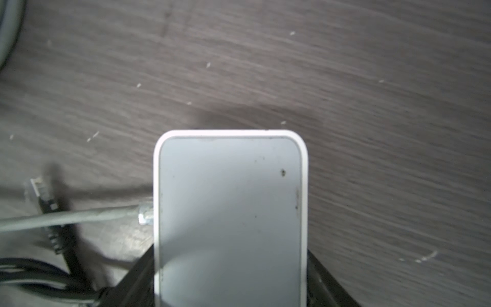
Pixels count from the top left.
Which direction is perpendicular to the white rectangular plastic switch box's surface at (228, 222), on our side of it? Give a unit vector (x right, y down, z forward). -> [0.00, 0.00, -1.00]
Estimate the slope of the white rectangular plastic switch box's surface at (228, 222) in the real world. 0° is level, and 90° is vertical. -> 2°
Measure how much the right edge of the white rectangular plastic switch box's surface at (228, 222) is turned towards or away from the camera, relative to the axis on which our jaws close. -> towards the camera by 4°
